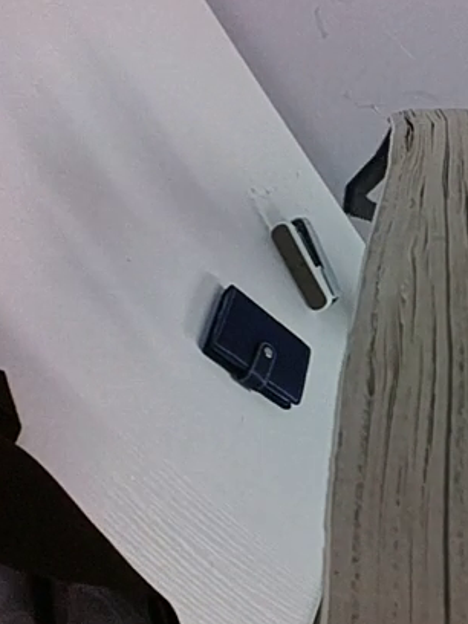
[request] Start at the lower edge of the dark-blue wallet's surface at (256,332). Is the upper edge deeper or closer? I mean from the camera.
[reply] Deeper
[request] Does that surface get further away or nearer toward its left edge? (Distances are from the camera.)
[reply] Nearer
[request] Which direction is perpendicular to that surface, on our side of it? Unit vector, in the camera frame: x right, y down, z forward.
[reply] (0.59, -0.39, -0.71)
